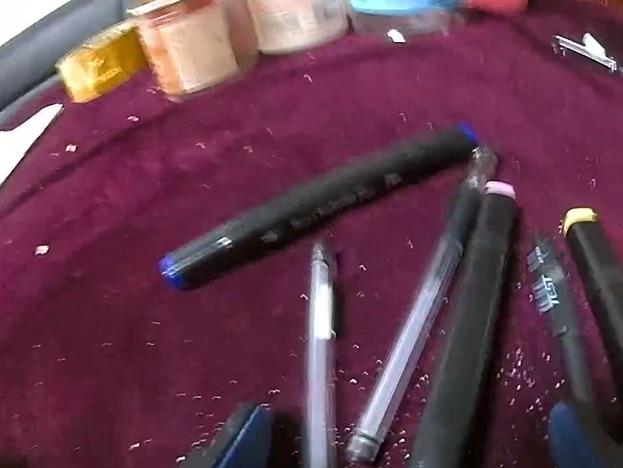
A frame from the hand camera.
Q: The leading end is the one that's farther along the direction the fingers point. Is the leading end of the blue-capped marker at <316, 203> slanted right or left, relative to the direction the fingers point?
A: Right
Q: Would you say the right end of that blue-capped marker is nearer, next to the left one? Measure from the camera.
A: No
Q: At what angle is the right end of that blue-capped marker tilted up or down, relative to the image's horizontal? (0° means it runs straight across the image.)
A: Up by 25 degrees
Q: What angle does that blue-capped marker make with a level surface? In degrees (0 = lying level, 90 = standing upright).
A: 0 degrees
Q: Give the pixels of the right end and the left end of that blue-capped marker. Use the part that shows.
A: <475, 136> and <165, 282>
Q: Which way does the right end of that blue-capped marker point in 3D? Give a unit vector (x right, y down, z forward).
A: [0.89, -0.43, 0.12]
